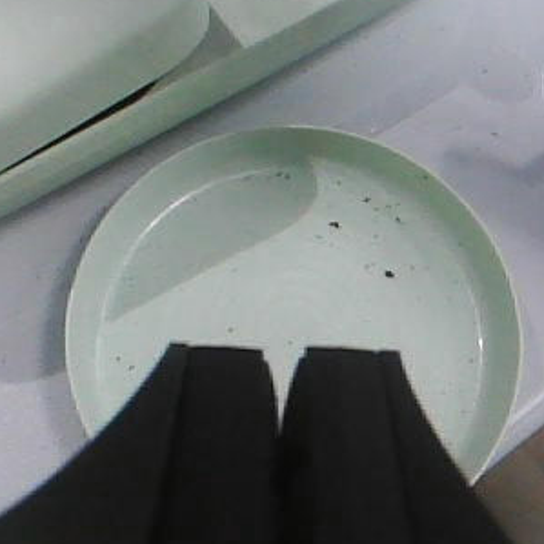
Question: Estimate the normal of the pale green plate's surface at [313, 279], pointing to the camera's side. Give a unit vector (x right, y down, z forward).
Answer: [0.04, -0.37, -0.93]

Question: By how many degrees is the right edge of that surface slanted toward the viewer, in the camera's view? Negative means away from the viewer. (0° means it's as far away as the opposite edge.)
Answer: -5

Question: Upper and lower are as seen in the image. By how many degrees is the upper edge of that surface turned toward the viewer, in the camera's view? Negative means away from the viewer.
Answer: -21

